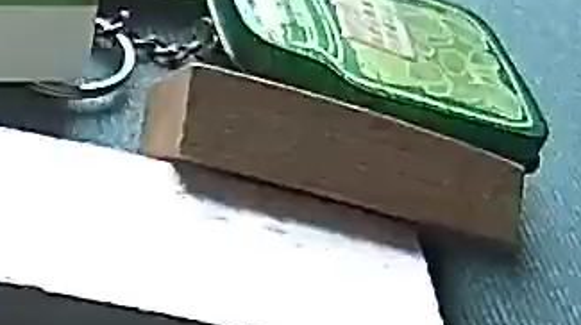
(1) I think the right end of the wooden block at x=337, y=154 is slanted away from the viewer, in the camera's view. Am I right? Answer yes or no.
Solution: yes
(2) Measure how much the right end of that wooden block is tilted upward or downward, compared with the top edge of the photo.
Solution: down by 16 degrees
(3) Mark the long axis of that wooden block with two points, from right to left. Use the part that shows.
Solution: x=525, y=214 and x=144, y=103
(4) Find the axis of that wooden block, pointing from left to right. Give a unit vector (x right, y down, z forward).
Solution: (0.91, 0.22, 0.35)
